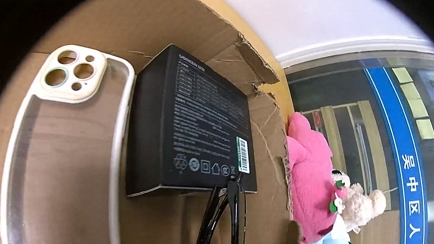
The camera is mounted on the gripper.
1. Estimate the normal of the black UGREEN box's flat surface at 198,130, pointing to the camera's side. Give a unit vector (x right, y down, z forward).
(0.76, -0.33, -0.56)
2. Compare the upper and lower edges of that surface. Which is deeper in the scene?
The upper edge
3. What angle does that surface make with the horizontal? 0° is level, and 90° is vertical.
0 deg
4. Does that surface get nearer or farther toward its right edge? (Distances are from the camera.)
Farther
